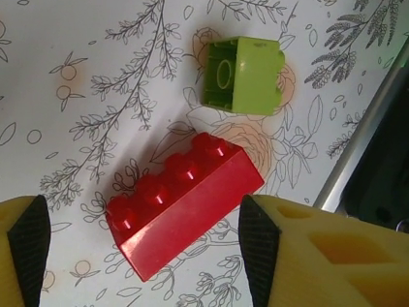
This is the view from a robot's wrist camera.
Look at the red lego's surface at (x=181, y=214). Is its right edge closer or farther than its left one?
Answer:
Farther.
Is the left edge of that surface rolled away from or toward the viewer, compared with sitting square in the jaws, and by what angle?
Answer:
Toward by 14 degrees.
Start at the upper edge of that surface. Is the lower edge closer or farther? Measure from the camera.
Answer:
Farther.
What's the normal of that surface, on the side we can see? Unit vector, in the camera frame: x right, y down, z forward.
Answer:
[0.39, 0.21, -0.90]
